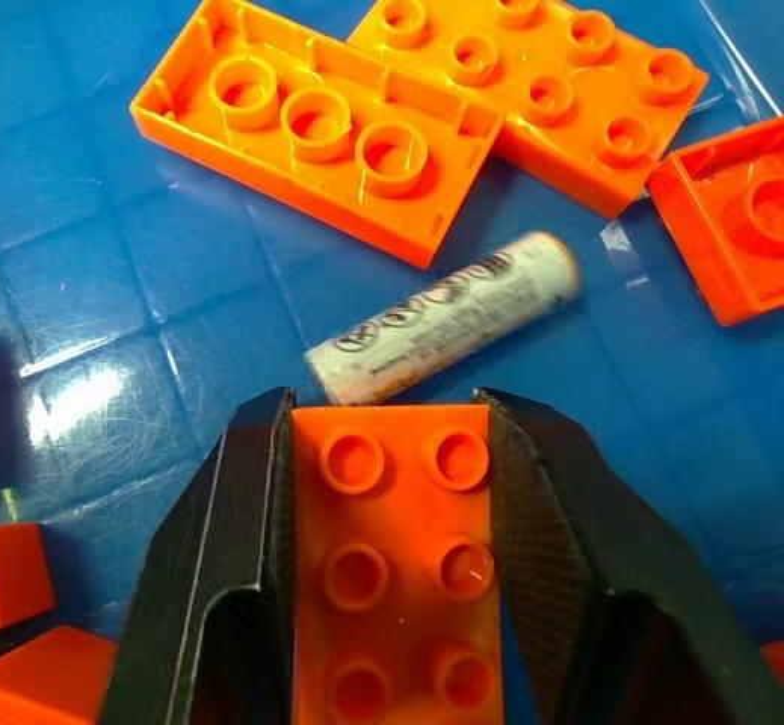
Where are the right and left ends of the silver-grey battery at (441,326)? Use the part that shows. (570,252) and (323,392)
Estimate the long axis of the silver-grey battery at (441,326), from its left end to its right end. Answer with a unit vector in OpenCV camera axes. [0.85, -0.49, 0.20]
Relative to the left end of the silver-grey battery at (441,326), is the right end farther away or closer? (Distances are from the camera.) farther away
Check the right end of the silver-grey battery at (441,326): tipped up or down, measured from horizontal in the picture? up
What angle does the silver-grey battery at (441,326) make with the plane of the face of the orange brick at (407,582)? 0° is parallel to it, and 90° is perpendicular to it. 1 deg
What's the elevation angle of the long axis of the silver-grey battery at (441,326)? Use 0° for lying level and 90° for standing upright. 2 deg
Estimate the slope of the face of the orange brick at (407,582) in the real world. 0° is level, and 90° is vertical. 1 deg
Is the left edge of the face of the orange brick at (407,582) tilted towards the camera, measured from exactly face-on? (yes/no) yes
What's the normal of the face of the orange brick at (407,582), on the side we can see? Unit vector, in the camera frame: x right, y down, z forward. [0.13, -0.20, -0.97]
